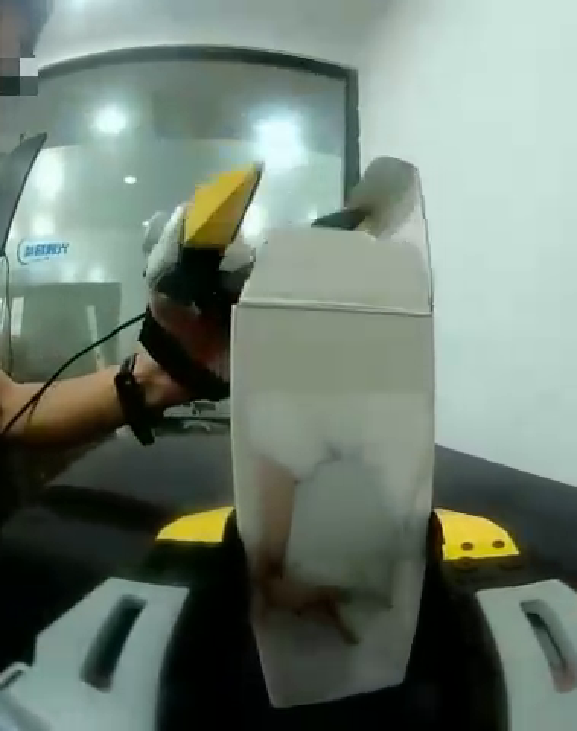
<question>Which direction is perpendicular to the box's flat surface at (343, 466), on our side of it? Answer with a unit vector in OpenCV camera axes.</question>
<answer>[-0.02, -0.10, -0.99]</answer>
